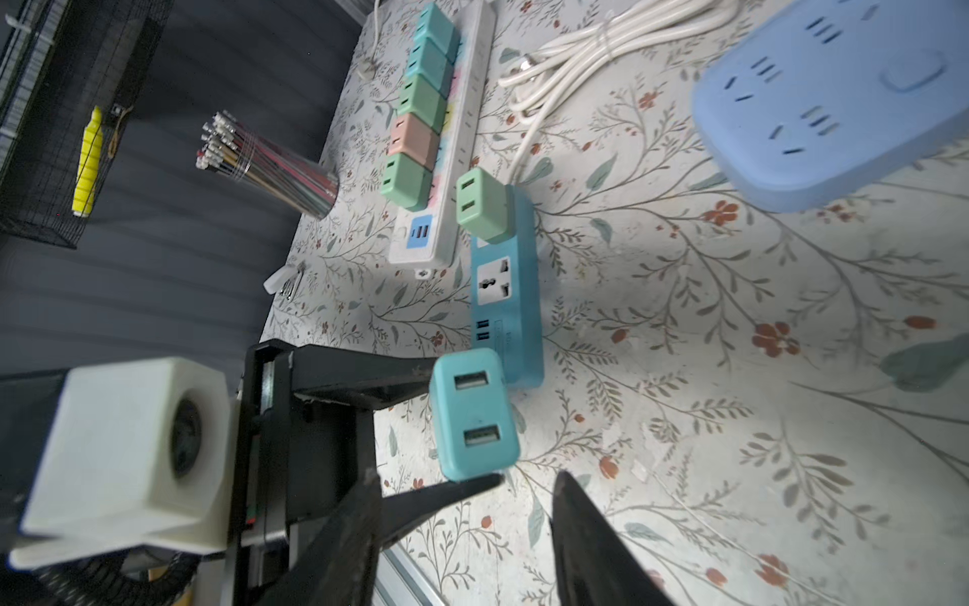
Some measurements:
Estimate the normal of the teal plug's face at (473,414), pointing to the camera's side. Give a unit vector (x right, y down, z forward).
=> (0.18, -0.42, -0.89)
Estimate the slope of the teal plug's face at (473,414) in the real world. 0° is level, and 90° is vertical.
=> 48 degrees
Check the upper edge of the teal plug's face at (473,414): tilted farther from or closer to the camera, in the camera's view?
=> farther from the camera
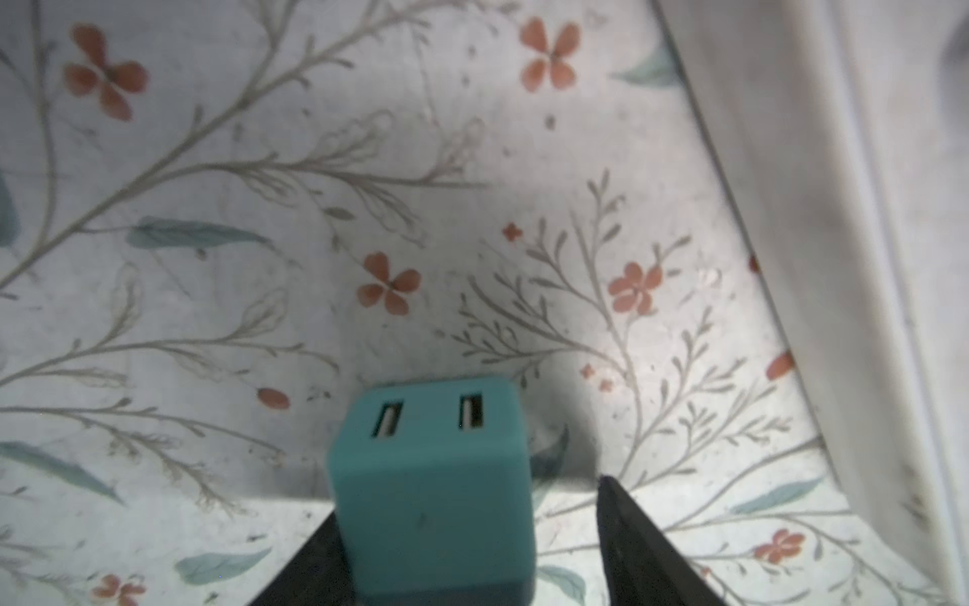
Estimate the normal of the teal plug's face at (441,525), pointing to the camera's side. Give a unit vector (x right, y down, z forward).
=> (0.01, 0.23, -0.97)
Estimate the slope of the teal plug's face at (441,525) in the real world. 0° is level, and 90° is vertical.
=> 7 degrees
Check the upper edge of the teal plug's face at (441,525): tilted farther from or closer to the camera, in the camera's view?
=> closer to the camera
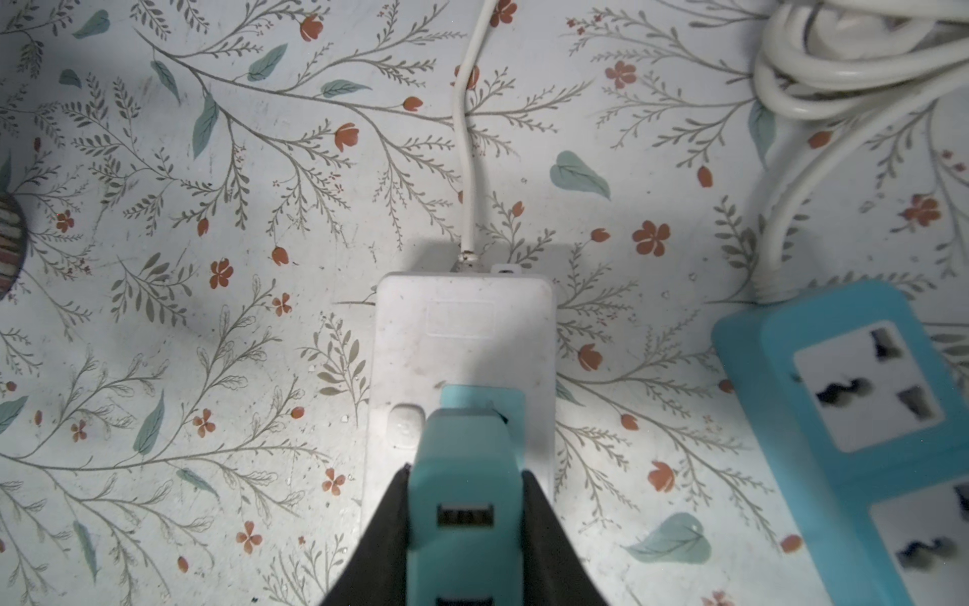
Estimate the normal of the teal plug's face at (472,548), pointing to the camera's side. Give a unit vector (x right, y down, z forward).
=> (0.06, 0.00, -1.00)
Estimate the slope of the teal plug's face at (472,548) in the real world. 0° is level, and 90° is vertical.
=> 12 degrees
